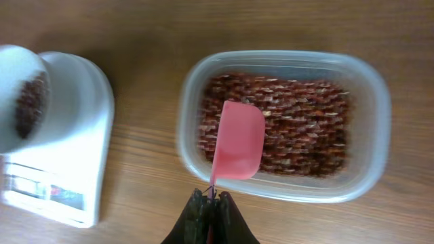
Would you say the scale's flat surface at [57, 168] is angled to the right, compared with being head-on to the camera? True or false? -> False.
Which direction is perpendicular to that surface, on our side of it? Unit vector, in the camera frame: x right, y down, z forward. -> [-0.26, 0.04, -0.96]
